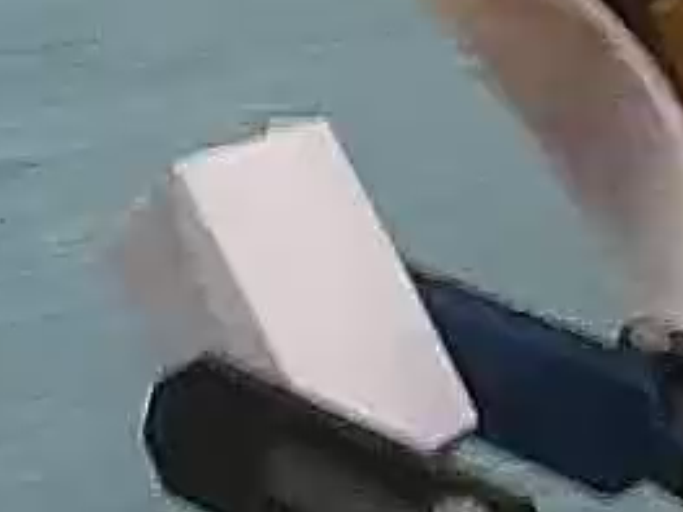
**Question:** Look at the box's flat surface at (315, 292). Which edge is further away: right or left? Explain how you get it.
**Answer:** Normal (right, down, forward): x=0.61, y=-0.50, z=-0.62
Result: The right edge

